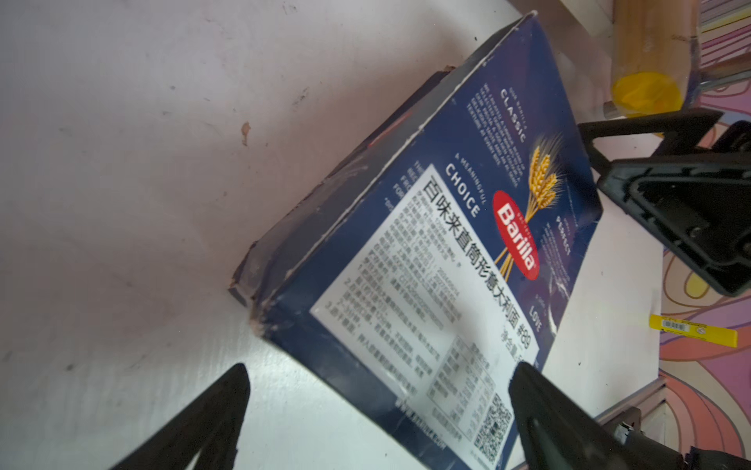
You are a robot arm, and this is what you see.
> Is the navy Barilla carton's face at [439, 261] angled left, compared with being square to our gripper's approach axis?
No
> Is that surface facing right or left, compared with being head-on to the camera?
Right
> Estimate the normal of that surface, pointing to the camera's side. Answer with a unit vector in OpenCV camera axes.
(0.53, -0.02, -0.84)
